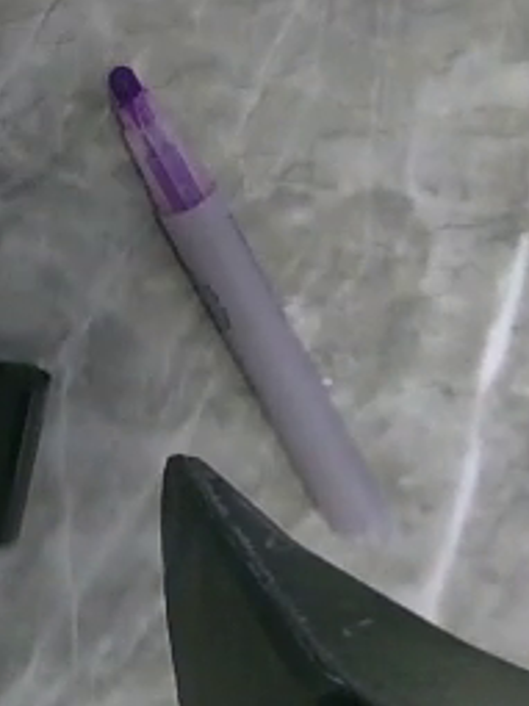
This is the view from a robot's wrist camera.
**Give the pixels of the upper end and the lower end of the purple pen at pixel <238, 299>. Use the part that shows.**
<108, 71> and <370, 533>

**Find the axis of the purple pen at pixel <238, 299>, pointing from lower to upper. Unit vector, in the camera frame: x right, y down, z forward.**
[-0.42, -0.76, -0.49]

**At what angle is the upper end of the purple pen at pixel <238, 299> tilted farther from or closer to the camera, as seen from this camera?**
Closer by 28 deg.

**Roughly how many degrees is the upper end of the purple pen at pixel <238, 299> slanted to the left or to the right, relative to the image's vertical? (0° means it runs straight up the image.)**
Left by 30 deg.

